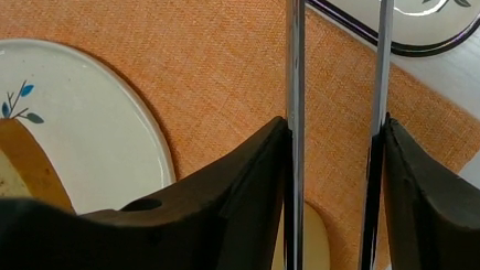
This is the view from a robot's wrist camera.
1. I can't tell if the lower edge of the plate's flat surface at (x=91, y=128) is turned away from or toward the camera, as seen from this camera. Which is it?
Away
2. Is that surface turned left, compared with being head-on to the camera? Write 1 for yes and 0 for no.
1
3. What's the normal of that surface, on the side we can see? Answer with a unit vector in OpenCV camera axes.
[-0.38, 0.30, -0.88]
